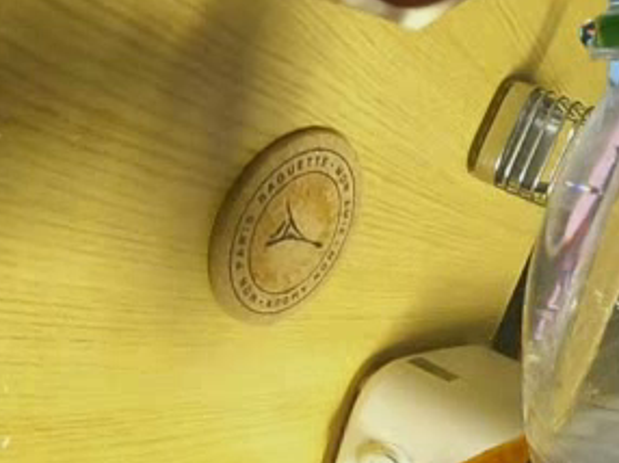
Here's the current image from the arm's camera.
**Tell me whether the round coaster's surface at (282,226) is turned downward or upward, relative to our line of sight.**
down

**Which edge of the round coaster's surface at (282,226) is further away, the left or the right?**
right

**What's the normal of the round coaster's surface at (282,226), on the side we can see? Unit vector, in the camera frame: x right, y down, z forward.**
[0.78, 0.31, -0.55]

